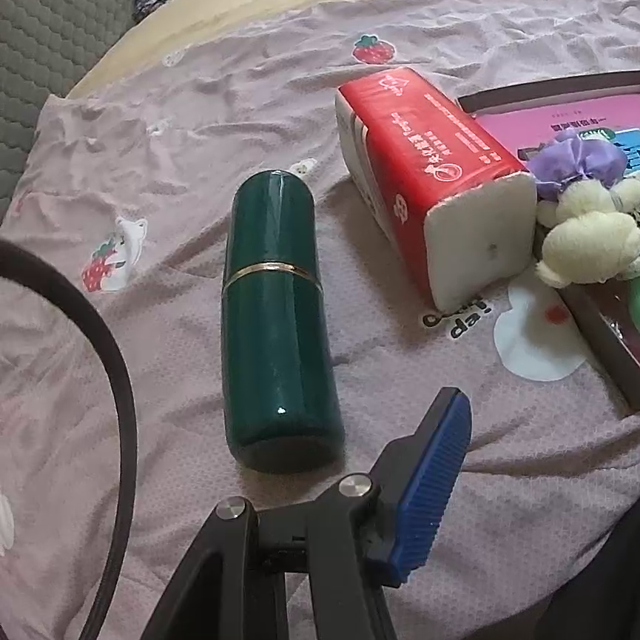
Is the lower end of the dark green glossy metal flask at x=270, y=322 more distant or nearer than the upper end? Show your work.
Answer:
Ends: lower x=291, y=472; upper x=273, y=171
Axis, upper to lower (right, down, forward): (0.11, 0.82, -0.57)
Result: Nearer
